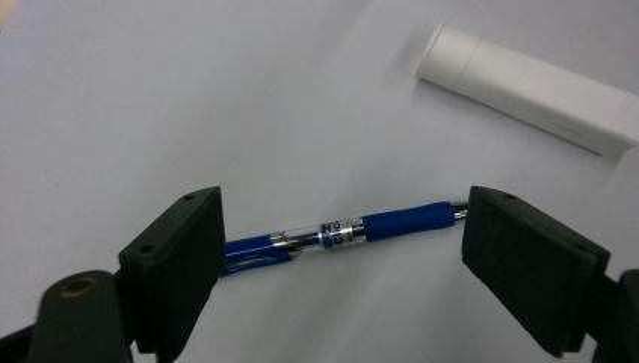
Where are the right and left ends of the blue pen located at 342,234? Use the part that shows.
467,209 and 220,258

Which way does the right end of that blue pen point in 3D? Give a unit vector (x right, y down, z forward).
(0.97, -0.21, -0.14)

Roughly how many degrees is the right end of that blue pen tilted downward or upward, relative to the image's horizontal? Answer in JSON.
{"direction": "up", "degrees": 11}

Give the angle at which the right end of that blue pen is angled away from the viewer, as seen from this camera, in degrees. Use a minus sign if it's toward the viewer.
-7

